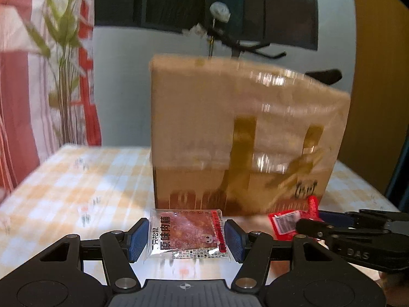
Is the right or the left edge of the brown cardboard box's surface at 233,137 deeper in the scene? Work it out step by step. Normal (right, down, forward): x=0.14, y=0.39, z=-0.91
Result: right
